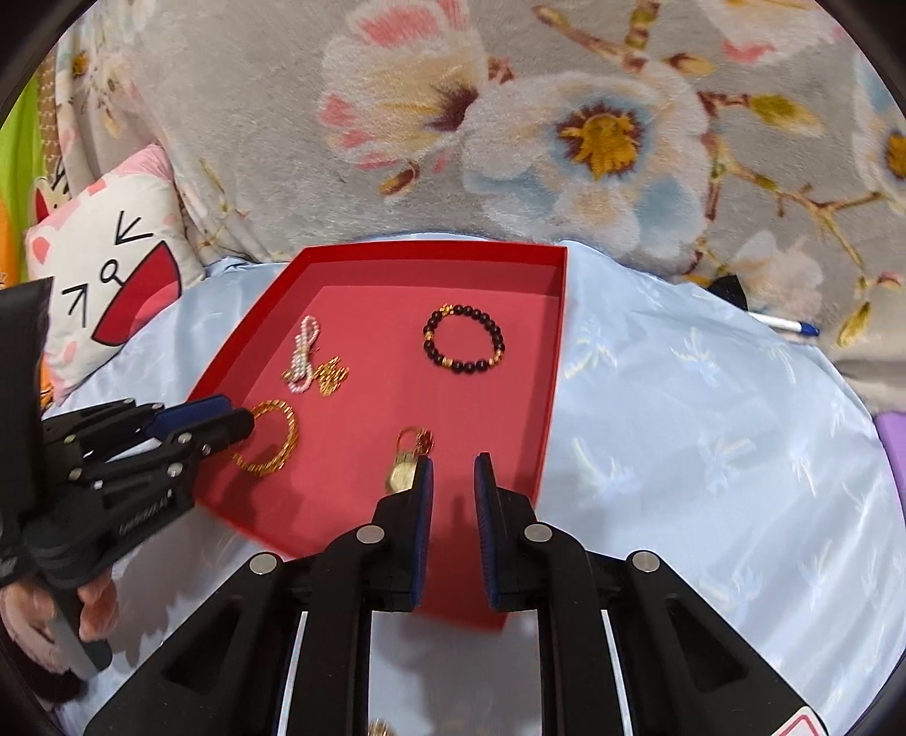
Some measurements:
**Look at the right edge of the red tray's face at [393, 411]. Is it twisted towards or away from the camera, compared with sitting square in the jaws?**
towards

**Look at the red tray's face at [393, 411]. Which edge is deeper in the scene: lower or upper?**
upper

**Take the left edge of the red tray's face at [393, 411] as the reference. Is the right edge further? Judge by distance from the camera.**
no

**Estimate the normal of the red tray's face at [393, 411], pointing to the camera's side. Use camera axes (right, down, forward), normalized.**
x=-0.15, y=-0.62, z=-0.77

